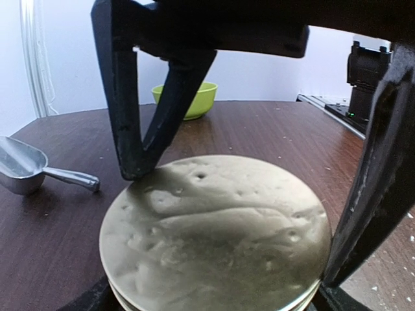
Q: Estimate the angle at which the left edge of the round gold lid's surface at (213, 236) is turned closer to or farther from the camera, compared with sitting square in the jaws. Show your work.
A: Normal (right, down, forward): [-0.04, -0.83, -0.56]
Line between the fingertips: [1.00, 0.00, -0.04]
Result: 1 degree farther from the camera
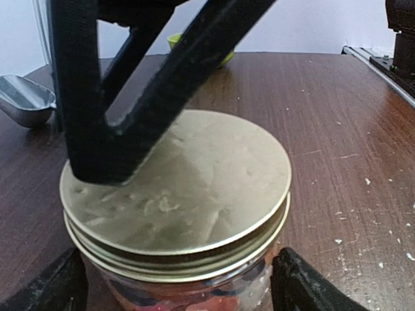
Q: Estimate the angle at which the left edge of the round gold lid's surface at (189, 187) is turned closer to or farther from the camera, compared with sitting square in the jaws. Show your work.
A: Normal (right, down, forward): [-0.06, -0.83, -0.55]
Line between the fingertips: [0.99, 0.00, 0.11]
Result: 7 degrees farther from the camera
